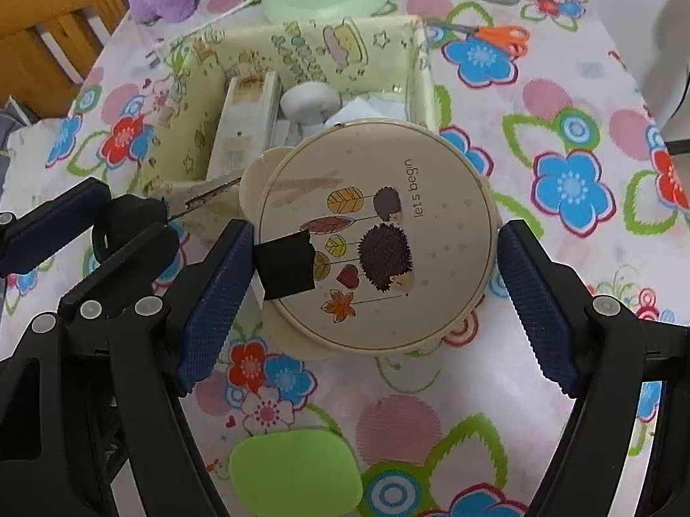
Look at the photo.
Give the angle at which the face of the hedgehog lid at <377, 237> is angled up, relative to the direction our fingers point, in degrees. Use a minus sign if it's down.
37
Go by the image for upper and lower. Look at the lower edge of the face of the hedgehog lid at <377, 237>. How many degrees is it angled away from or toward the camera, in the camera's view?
6 degrees toward
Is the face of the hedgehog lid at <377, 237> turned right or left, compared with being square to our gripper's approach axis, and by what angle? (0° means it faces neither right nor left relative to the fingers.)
4 degrees left
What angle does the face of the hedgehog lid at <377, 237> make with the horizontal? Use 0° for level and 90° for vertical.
15 degrees
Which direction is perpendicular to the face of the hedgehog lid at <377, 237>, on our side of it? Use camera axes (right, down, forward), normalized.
(-0.13, -0.04, -0.99)
